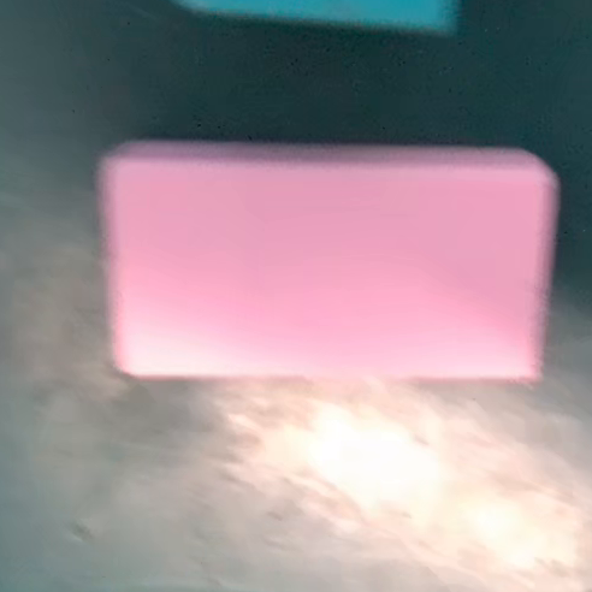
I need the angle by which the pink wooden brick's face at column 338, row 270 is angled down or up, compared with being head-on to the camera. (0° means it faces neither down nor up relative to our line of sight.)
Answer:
Down by 19 degrees
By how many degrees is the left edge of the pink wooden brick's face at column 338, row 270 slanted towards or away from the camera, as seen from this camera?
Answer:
Away by 1 degree
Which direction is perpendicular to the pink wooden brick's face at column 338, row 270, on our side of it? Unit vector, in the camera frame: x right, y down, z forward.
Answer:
x=-0.07, y=0.35, z=-0.94
